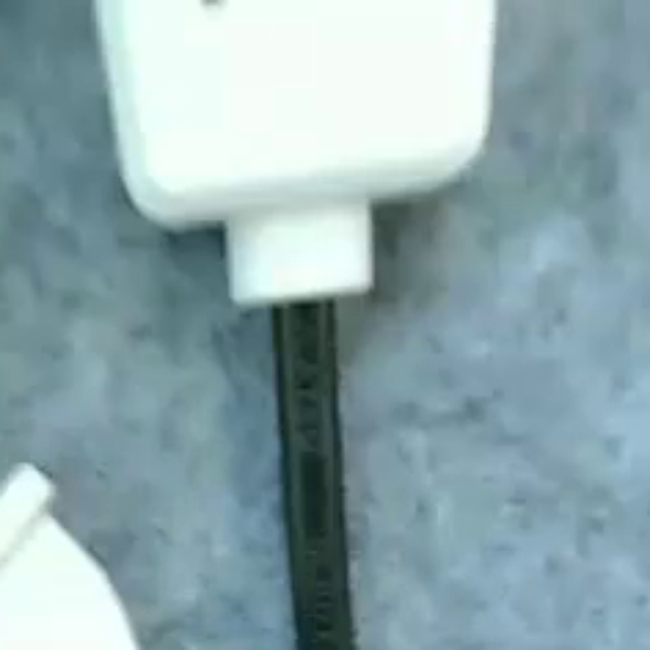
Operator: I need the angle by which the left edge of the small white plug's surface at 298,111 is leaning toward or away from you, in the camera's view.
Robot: toward by 1 deg
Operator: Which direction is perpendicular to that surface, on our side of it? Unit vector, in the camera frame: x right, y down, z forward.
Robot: [0.04, -0.02, -1.00]
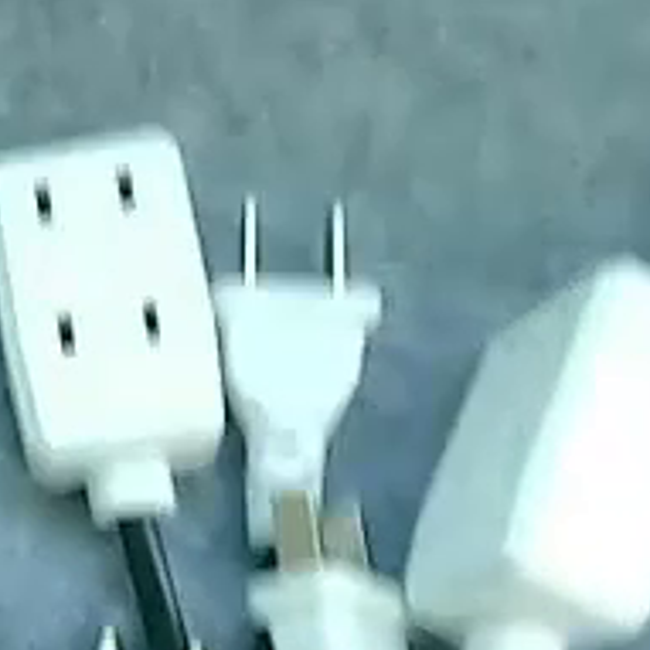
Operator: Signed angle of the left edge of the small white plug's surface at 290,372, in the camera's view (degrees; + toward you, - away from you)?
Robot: 14
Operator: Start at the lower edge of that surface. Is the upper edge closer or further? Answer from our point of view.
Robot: further
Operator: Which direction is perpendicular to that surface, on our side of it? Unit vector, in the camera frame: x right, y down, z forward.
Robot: [0.24, -0.28, -0.93]
